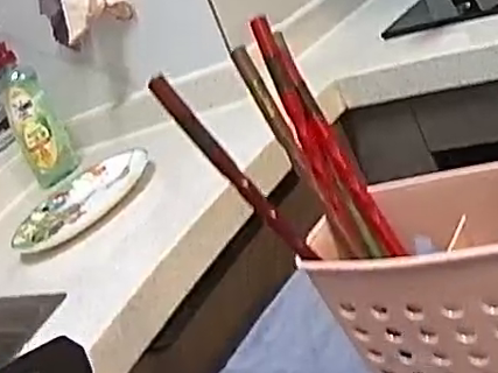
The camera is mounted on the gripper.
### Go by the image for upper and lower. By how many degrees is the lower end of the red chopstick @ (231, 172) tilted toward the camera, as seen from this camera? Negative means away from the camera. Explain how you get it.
Ends: lower (314, 263); upper (153, 78)
Axis, upper to lower (right, down, forward): (0.67, 0.72, 0.20)
Result: -10

